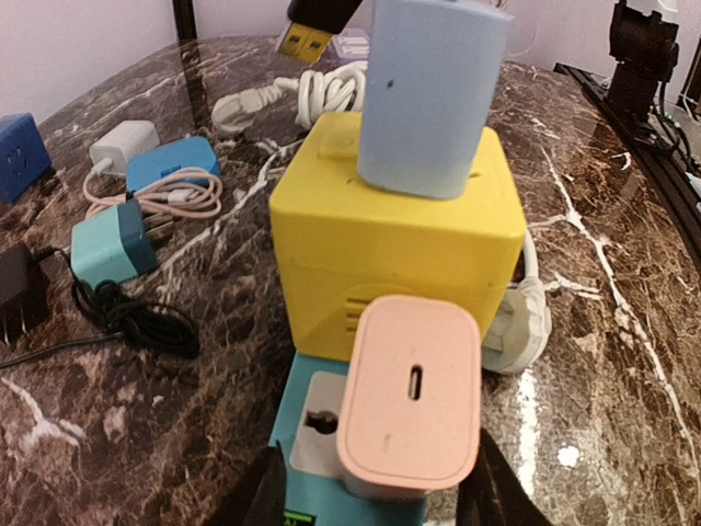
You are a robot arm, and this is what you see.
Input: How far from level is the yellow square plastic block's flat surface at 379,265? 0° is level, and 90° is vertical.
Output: 86°
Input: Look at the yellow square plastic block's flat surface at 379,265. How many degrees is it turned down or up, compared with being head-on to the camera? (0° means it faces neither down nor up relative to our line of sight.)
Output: 43° down
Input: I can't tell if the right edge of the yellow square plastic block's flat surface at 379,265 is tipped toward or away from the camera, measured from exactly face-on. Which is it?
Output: Toward
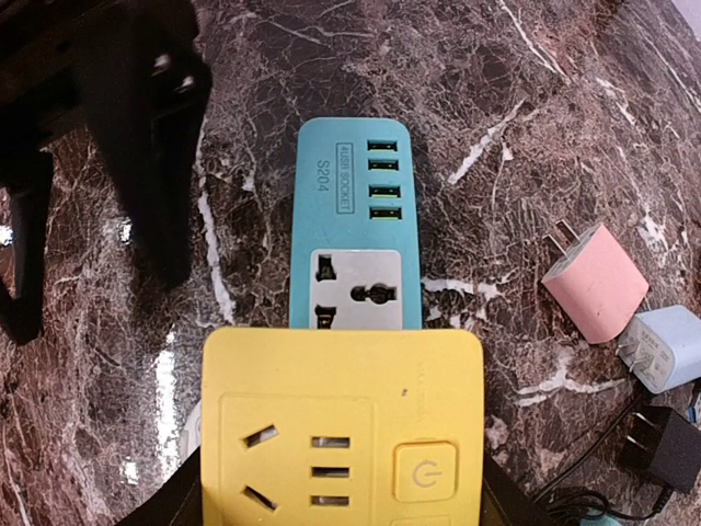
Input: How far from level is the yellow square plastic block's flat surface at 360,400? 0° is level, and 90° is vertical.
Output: 2°
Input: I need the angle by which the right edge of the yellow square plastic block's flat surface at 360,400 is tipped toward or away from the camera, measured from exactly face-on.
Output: 2° away
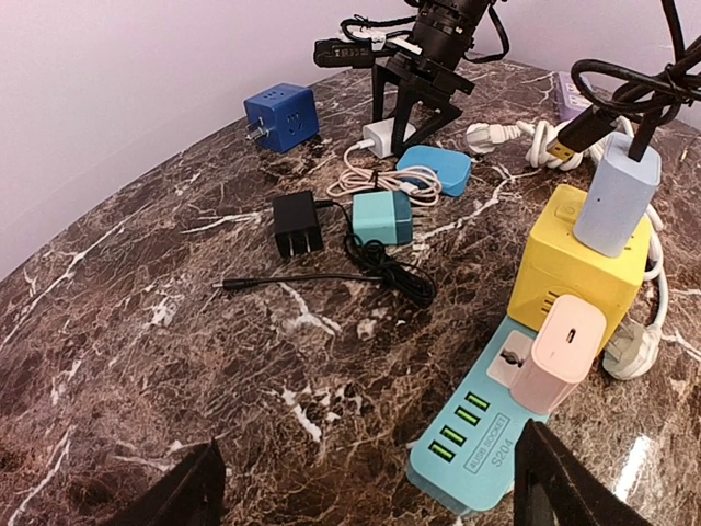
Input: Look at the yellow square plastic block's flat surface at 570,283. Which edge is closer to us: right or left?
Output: Right
